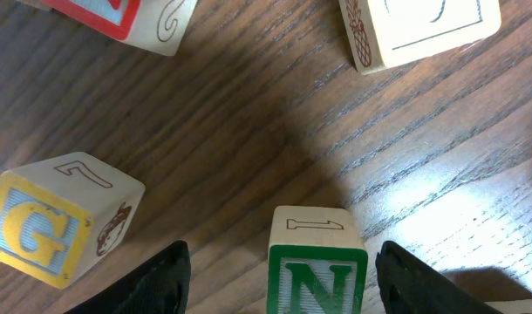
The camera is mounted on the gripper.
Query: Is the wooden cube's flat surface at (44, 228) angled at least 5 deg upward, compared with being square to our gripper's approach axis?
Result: Yes.
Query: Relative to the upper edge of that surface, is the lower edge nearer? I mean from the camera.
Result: No.
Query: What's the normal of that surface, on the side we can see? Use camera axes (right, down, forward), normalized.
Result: (-0.05, 0.21, -0.98)
